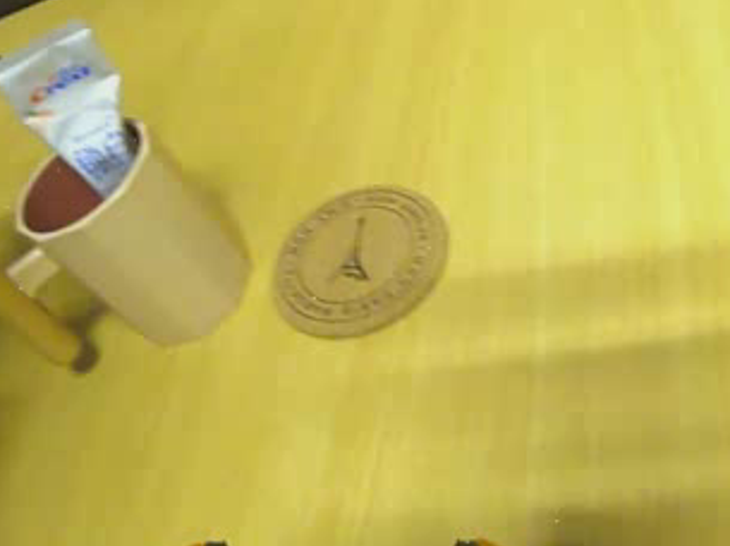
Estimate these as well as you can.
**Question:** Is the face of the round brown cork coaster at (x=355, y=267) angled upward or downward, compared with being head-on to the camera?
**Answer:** up

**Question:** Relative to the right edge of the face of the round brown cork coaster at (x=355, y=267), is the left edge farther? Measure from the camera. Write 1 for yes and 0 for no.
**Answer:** 1

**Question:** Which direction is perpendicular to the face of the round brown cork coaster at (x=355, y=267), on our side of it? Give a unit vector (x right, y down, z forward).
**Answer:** (-0.40, -0.55, -0.74)

